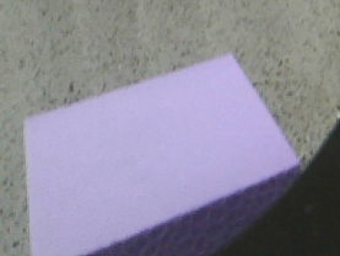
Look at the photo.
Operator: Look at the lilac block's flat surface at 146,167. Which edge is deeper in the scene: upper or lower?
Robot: The upper edge.
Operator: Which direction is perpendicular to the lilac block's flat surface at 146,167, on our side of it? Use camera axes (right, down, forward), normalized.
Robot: (-0.19, -0.78, -0.60)
